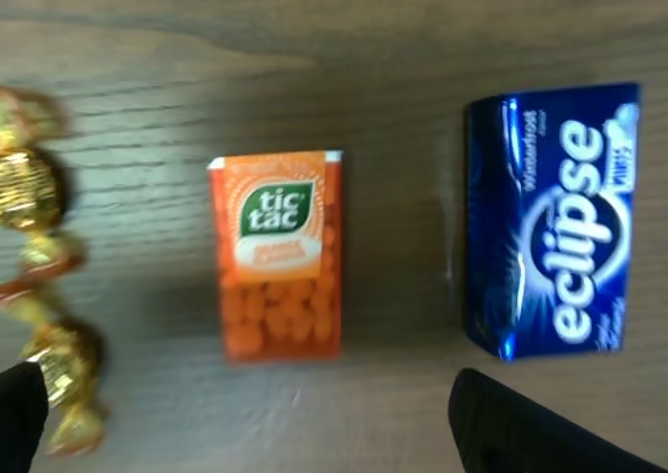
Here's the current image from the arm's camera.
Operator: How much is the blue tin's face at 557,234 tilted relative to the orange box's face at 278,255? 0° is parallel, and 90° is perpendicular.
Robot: 6°
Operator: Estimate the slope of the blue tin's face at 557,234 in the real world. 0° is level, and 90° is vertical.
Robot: 7°
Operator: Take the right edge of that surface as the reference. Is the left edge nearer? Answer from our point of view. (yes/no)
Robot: yes
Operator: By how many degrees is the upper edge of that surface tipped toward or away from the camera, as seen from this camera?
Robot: toward the camera by 9°
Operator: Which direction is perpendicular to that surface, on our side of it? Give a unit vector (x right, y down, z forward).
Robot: [0.15, 0.13, -0.98]
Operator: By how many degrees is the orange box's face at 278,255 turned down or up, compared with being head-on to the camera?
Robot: down by 14°
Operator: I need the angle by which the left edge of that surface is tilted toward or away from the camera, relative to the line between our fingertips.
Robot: toward the camera by 5°
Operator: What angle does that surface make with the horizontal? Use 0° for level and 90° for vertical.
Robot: 2°
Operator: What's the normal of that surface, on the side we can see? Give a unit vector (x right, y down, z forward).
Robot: [0.24, 0.19, -0.95]
